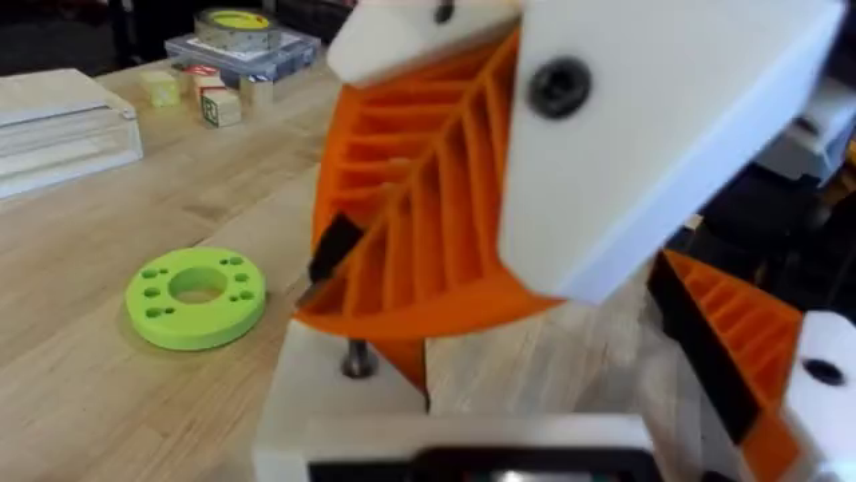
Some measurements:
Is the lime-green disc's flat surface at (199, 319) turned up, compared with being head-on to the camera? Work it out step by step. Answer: Normal (right, down, forward): x=0.20, y=-0.78, z=-0.60
Result: yep
